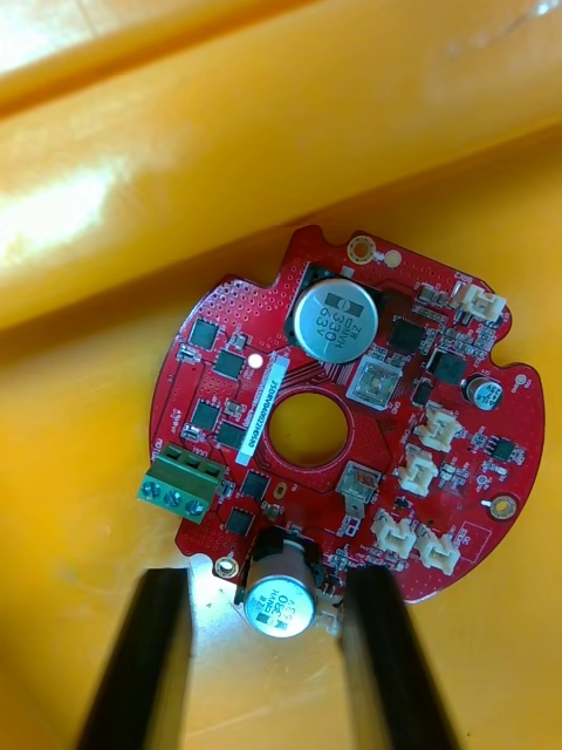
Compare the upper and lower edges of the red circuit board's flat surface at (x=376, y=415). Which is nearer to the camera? Upper.
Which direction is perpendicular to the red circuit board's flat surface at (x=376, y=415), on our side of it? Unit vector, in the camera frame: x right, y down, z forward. [-0.03, 0.25, -0.97]
